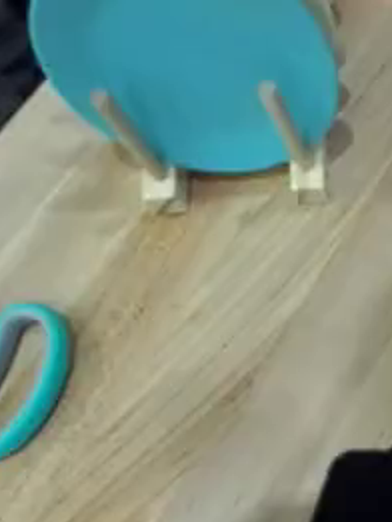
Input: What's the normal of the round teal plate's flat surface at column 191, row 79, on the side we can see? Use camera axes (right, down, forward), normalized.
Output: x=-0.10, y=0.81, z=-0.57
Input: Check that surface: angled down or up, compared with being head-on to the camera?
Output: down
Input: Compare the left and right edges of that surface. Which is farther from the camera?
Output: the left edge
